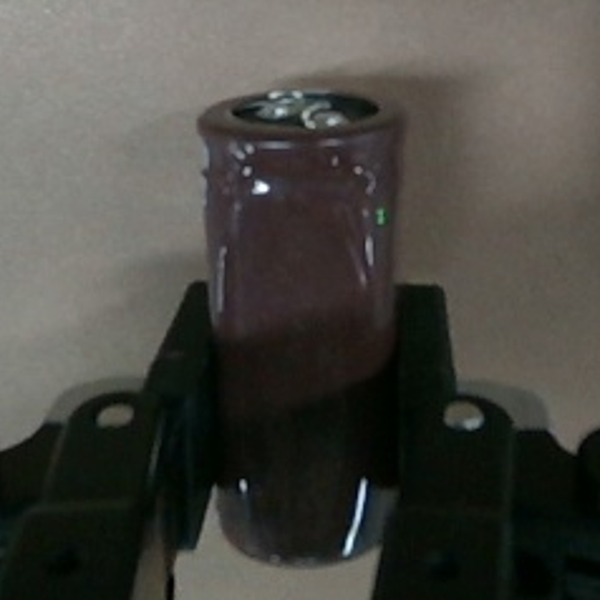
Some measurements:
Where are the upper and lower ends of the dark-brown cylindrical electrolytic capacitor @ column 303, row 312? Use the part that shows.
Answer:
column 293, row 91 and column 314, row 563
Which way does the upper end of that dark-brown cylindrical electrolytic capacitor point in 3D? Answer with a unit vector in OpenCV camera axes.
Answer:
(-0.05, -0.93, -0.37)
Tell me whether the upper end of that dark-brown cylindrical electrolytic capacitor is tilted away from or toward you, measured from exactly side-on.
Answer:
Toward
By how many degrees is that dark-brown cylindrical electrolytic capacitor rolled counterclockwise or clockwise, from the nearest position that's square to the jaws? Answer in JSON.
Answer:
{"direction": "CCW", "degrees": 1}
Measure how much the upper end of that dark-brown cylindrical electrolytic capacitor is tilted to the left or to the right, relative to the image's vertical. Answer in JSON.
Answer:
{"direction": "left", "degrees": 2}
